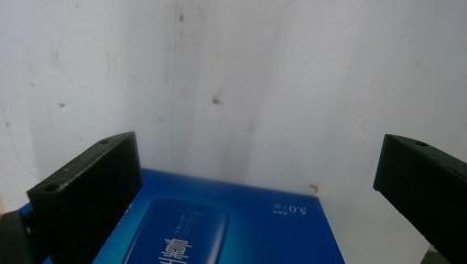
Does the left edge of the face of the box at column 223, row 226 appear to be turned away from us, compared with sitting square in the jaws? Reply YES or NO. NO
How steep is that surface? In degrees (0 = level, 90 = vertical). 90 degrees
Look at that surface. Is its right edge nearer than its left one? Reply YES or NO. NO
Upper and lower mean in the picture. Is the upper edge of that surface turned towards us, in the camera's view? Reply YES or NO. NO
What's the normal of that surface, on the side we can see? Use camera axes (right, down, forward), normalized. [0.15, -0.92, -0.36]
